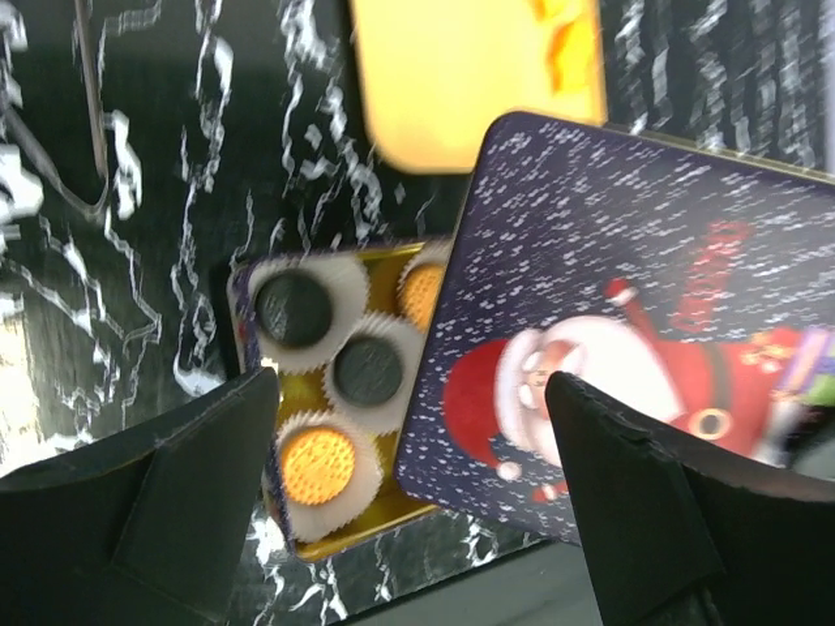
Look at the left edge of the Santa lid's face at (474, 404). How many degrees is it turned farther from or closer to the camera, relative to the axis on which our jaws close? Farther by 11 degrees.
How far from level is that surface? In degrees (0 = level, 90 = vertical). 41 degrees.
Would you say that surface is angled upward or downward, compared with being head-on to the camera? Down.
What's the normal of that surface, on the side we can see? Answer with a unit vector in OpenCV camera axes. (-0.19, 0.23, -0.95)
